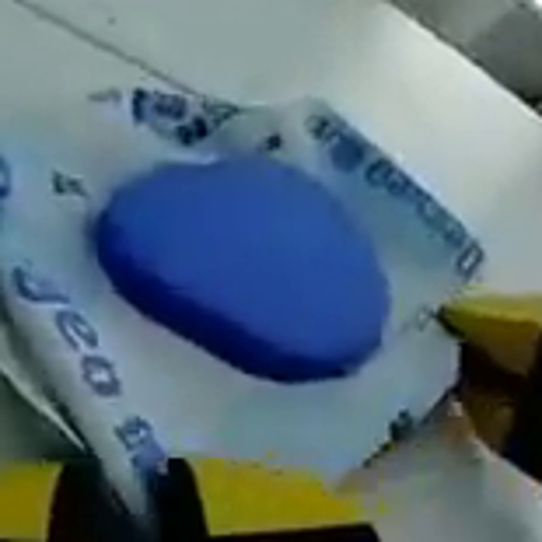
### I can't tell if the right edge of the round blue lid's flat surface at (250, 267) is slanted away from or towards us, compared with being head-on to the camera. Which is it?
away from us

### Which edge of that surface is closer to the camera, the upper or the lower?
the lower edge

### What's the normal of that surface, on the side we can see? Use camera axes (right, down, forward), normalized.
(0.53, -0.62, -0.57)

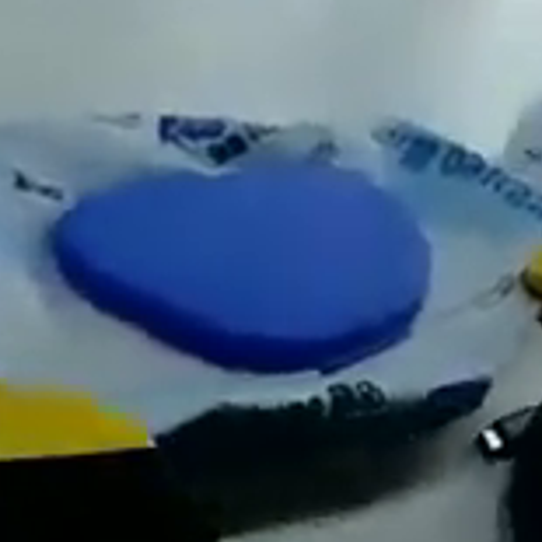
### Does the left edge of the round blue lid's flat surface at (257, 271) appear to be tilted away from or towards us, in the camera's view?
towards us

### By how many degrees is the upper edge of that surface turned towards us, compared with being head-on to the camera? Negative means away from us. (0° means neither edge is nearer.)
-47

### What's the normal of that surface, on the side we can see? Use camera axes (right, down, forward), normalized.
(0.36, -0.68, -0.63)

